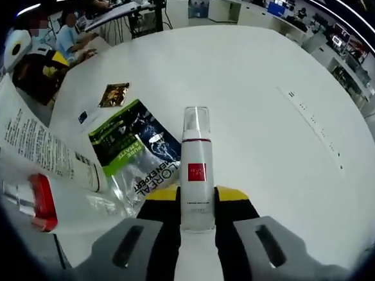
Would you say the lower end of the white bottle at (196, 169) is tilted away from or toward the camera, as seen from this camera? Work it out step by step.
Ends: lower (198, 232); upper (195, 106)
Axis, upper to lower (right, down, forward): [-0.01, 0.88, -0.47]
Result: toward the camera
